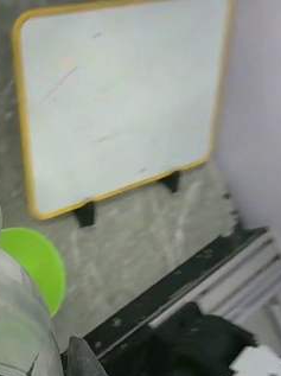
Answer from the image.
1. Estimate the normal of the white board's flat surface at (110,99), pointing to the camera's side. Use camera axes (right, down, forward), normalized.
x=0.68, y=0.32, z=-0.66
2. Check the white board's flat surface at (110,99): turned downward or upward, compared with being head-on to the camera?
Down
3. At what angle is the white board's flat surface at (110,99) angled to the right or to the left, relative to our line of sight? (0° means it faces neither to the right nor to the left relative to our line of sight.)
Right by 41 deg
